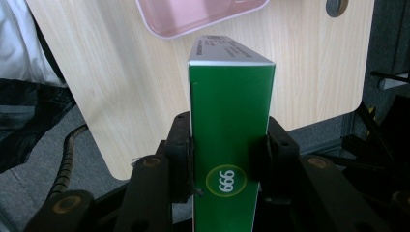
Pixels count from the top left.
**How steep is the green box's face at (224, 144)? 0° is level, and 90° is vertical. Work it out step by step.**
Normal (right, down, forward): [0.05, 0.35, -0.94]
Up: [0.22, 0.37, -0.90]
Result: 10 degrees

